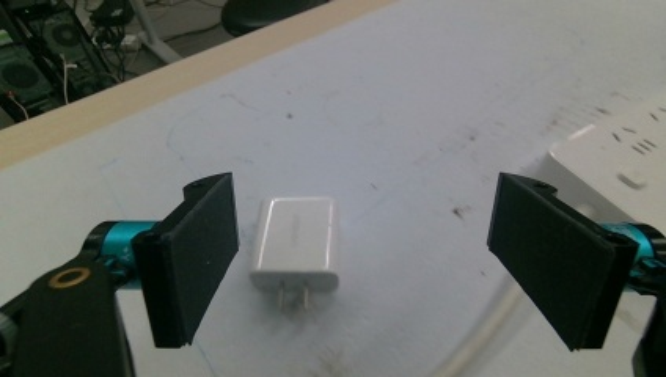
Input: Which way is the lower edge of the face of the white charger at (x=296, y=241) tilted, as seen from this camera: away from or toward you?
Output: Toward me
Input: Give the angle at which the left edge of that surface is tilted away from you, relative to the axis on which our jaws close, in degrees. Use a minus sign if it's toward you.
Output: 2
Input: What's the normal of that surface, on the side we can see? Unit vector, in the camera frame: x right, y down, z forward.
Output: [-0.03, -0.65, -0.76]
